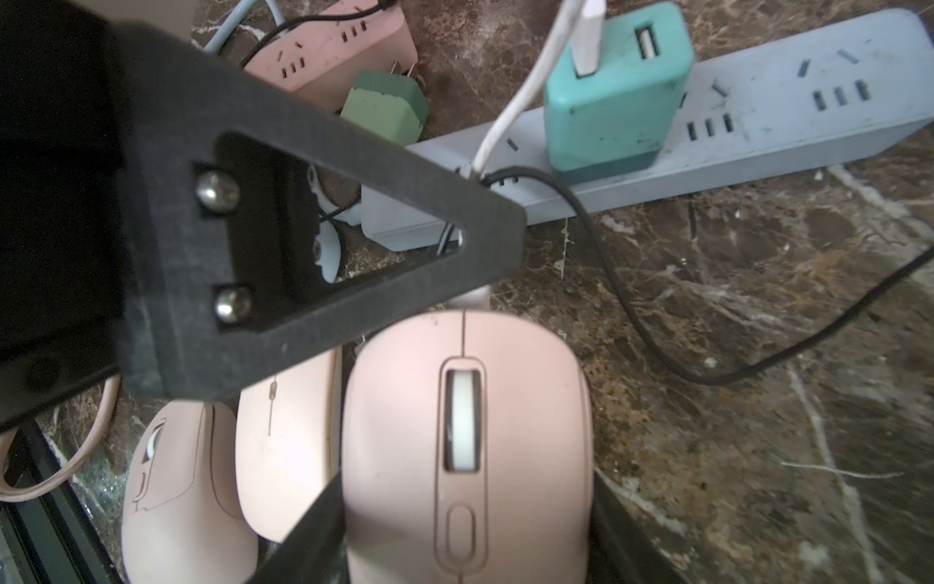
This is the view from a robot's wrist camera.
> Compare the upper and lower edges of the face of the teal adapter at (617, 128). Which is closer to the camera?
upper
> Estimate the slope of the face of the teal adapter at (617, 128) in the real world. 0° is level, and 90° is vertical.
87°
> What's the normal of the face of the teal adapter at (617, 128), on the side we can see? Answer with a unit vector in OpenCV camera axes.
(0.06, 0.96, -0.27)
